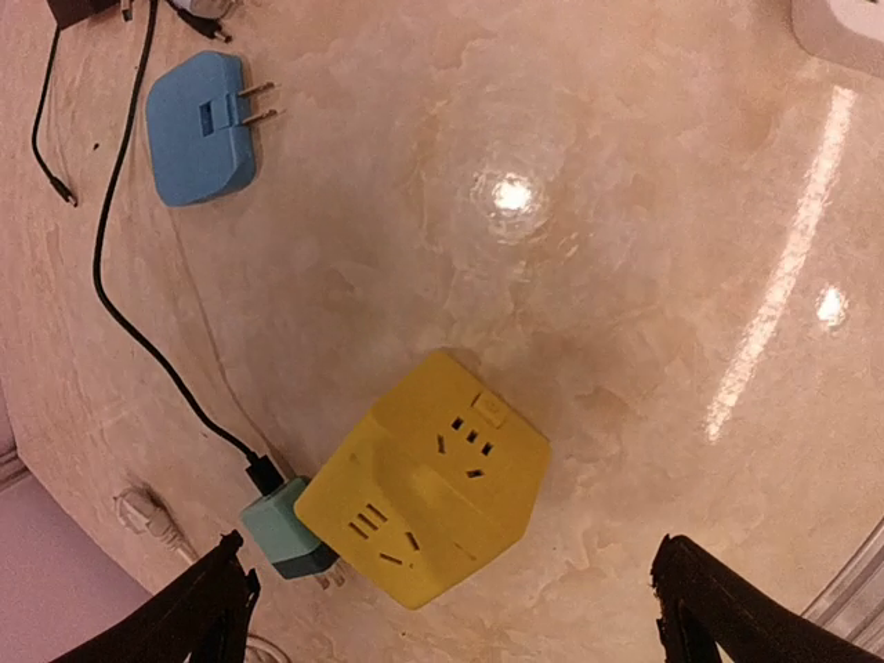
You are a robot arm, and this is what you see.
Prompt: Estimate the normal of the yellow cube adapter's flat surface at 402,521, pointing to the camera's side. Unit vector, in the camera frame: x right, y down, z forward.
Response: [-0.32, 0.24, -0.91]

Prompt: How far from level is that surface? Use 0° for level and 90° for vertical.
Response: 3°

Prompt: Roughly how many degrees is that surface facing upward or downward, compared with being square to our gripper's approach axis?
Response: 12° up

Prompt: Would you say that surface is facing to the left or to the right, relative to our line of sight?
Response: left

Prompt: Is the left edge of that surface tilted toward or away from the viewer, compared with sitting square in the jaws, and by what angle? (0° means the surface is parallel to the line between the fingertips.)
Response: 19° away

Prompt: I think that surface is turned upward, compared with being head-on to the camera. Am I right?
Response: no

